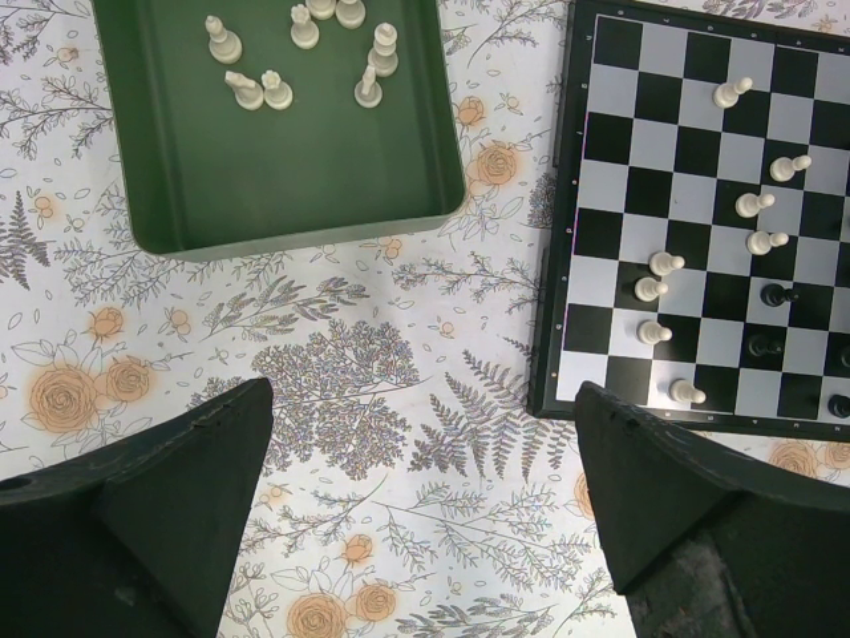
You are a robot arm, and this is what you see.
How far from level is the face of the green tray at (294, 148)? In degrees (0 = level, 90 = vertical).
1°
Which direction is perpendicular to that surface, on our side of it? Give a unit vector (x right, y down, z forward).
x=0.09, y=0.01, z=-1.00
